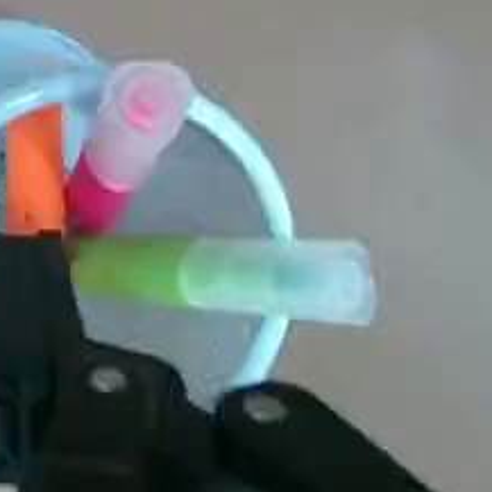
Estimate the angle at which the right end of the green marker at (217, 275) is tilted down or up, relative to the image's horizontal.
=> Down by 4°.
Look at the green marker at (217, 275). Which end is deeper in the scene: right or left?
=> Left.
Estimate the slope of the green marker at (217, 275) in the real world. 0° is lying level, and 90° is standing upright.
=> 47°.
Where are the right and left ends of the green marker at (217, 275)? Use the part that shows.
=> (375, 287) and (72, 264)
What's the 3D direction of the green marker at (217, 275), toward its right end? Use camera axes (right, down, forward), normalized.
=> x=0.92, y=0.01, z=-0.40
